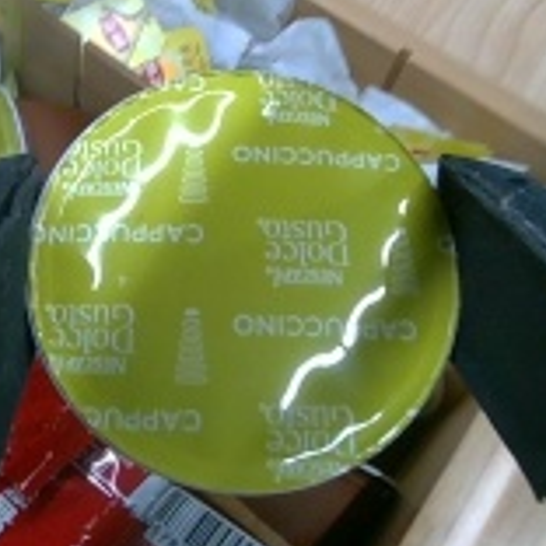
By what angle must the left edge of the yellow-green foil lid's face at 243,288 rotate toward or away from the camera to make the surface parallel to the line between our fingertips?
turn it 2° away from the camera

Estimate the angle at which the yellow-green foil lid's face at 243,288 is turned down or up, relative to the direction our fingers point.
31° up

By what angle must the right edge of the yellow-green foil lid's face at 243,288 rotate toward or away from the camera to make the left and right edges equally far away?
turn it 8° toward the camera

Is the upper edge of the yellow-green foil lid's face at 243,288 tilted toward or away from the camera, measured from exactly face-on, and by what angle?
4° away from the camera

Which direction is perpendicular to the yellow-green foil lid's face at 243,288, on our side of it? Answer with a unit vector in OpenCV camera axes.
(0.17, -0.09, -0.98)

